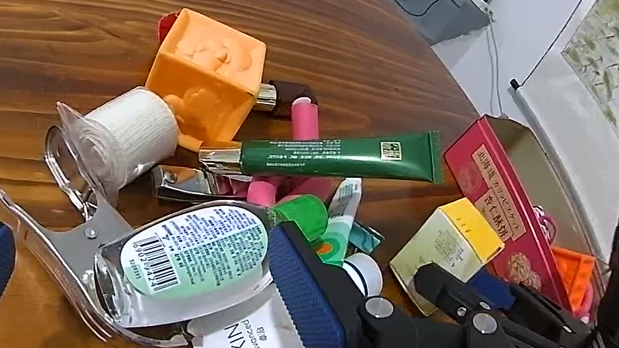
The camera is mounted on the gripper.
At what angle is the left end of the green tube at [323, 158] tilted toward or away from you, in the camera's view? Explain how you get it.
Ends: left [199, 157]; right [445, 157]
Axis, right to left (right, down, forward): (-0.99, -0.02, 0.10)
Result: 4 degrees away from me

